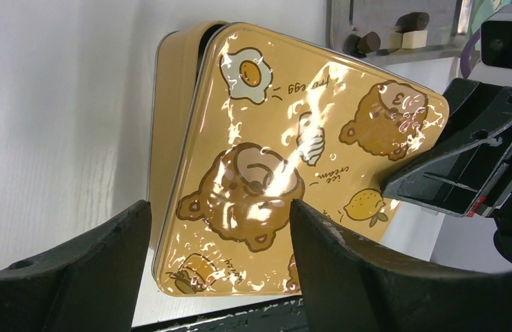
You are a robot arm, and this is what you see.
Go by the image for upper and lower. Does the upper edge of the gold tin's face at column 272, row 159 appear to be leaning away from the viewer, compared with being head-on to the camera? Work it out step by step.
Normal (right, down, forward): (0.37, 0.36, -0.86)
Result: Nope

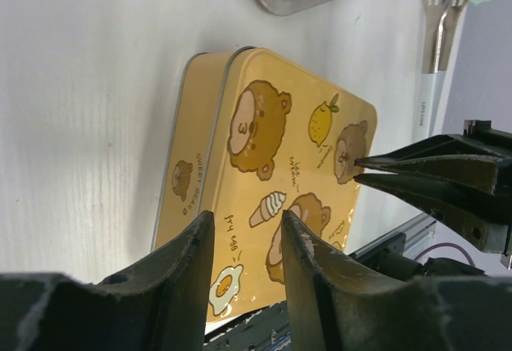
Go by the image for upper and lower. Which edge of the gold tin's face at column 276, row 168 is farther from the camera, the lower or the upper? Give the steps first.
Normal (right, down, forward): (0.70, 0.23, -0.68)
Result: Lower

